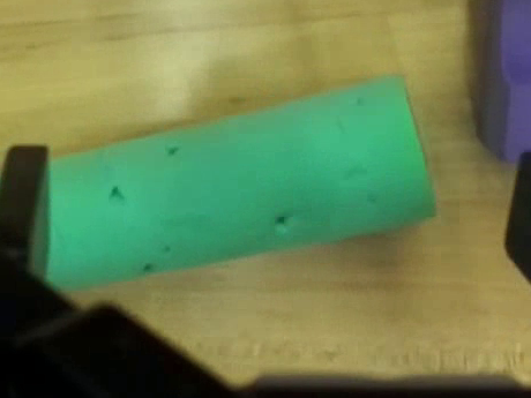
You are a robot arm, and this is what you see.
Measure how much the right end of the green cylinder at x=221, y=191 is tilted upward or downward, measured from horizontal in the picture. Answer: Upward by 12 deg
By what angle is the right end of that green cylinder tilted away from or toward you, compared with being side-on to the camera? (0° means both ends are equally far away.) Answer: Toward me by 13 deg
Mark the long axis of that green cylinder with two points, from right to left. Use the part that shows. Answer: x=423, y=150 and x=28, y=230
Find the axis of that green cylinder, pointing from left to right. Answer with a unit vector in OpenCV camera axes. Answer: x=0.97, y=-0.20, z=-0.16
